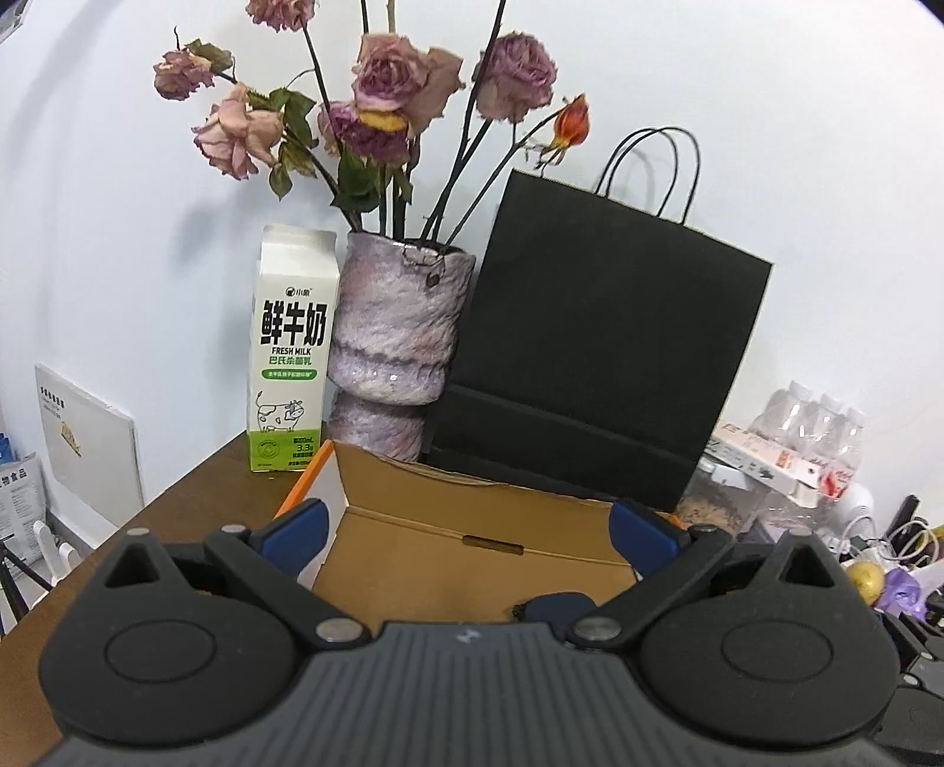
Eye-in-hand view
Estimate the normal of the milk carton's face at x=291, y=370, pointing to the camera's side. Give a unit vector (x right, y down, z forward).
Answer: x=0.47, y=0.39, z=-0.79
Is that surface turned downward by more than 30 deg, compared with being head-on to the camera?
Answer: No.
